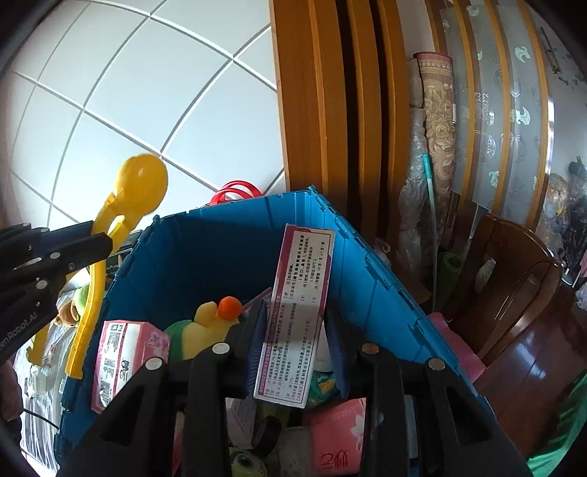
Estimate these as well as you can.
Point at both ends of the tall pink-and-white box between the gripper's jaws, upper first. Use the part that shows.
(308, 226) and (280, 405)

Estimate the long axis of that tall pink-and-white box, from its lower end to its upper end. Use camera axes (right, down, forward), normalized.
(0.15, -0.94, 0.31)

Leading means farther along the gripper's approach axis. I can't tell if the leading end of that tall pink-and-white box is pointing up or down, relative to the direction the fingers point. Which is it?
Up.

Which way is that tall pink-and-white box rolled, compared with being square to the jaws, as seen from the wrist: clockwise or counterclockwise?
Clockwise.

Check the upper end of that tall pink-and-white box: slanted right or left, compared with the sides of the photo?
Right.

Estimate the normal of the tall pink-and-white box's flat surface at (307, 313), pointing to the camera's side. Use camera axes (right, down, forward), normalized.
(-0.06, -0.30, -0.95)

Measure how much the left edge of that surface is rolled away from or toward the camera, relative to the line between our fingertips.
4° away from the camera.

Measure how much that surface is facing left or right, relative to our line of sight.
0°.

